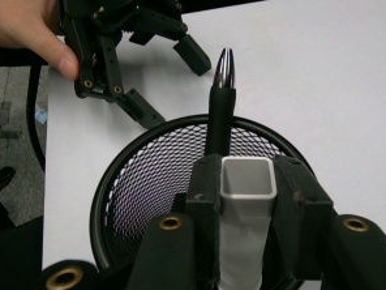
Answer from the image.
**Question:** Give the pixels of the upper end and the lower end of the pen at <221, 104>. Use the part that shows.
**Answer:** <227, 48> and <215, 155>

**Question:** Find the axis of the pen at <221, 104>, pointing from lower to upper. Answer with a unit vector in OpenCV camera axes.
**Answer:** [0.10, -0.99, -0.13]

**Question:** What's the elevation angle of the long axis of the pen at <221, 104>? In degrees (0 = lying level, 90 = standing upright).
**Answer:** 44 degrees

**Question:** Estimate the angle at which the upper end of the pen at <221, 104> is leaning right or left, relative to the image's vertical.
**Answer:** right by 6 degrees

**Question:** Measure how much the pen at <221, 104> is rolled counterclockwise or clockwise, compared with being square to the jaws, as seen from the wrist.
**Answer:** clockwise by 6 degrees

